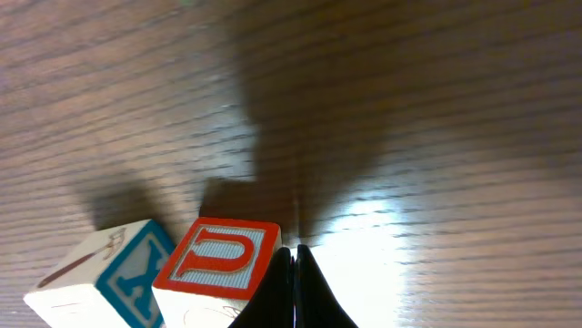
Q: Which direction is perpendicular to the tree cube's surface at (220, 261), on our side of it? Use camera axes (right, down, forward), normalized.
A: x=-0.04, y=-0.81, z=-0.58
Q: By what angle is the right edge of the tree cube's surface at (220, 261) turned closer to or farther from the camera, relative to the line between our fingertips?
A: 3 degrees closer.
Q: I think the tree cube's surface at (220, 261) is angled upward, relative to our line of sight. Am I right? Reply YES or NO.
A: YES
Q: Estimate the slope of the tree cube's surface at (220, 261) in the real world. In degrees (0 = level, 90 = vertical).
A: 84 degrees.
